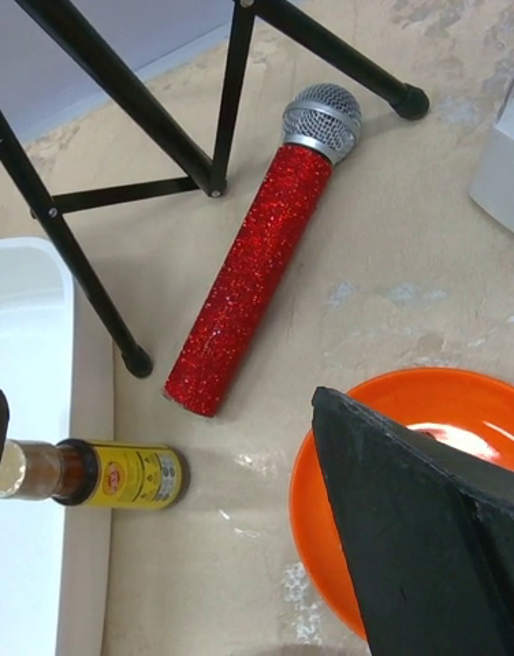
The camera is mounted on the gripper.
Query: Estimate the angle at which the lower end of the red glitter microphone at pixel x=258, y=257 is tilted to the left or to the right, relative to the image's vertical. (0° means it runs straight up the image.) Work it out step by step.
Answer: Ends: lower x=185, y=408; upper x=339, y=87
Result: left by 26 degrees
